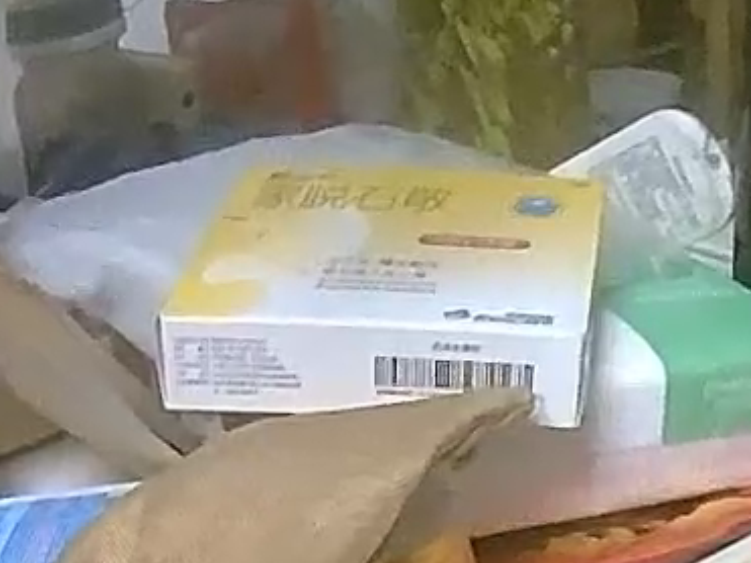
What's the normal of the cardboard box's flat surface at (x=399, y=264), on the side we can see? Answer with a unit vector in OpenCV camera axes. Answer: (-0.01, -0.88, -0.47)
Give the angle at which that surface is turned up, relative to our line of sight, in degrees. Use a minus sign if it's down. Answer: 63
